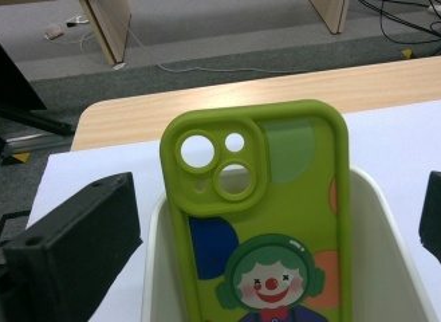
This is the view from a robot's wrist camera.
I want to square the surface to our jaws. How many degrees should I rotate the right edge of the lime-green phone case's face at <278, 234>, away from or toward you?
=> turn it toward me by 5 deg
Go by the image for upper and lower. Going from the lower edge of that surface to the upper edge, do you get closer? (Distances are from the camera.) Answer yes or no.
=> yes
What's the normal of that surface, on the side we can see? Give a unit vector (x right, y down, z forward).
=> [-0.04, 0.22, -0.98]
